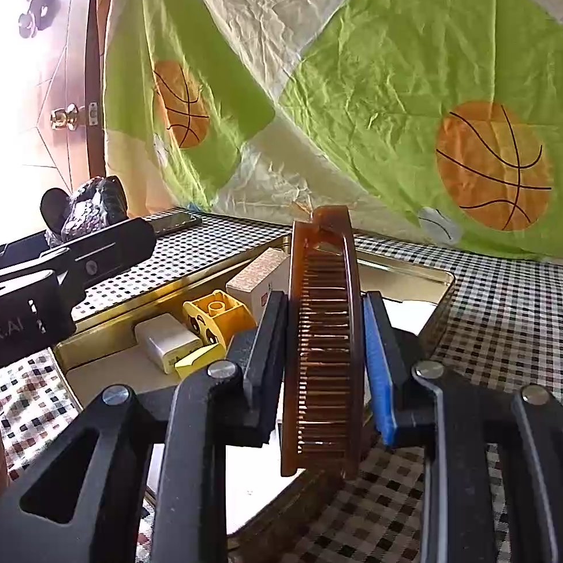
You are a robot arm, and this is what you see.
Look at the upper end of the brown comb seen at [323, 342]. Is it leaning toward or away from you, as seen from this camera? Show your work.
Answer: Ends: upper [326, 205]; lower [320, 477]
Axis, lower to upper (right, down, forward): [0.08, -0.91, 0.40]
Result: Away from me
